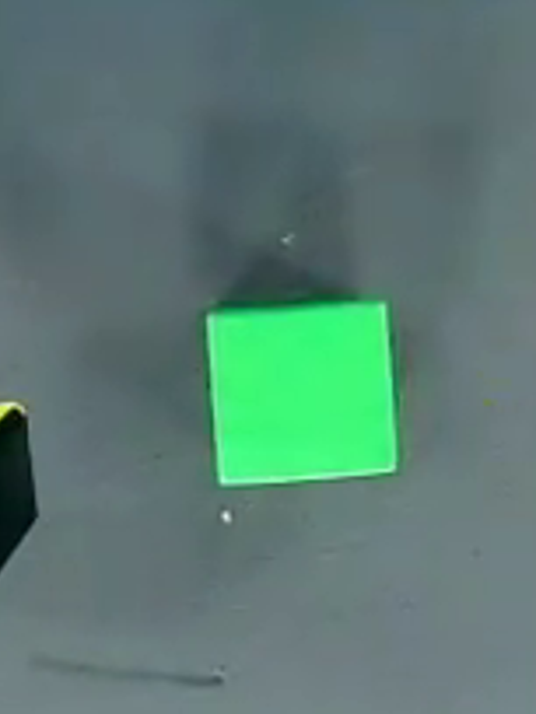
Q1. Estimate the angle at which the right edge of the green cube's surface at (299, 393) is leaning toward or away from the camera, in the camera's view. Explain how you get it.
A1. Normal (right, down, forward): [0.00, 0.10, -0.99]
Result: 2° away.

